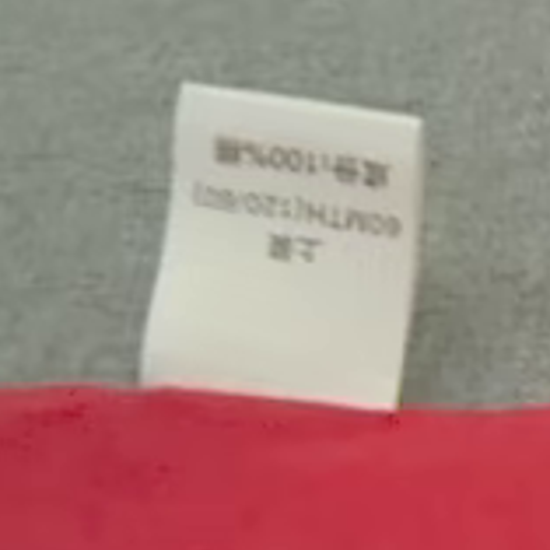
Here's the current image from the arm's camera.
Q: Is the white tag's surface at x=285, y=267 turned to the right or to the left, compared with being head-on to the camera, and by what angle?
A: 4 degrees to the left.
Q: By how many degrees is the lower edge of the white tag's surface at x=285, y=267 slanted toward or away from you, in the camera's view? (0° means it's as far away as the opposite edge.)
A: 2 degrees away from me.
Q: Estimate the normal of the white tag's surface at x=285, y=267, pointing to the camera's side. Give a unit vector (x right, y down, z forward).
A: [-0.07, 0.04, -1.00]
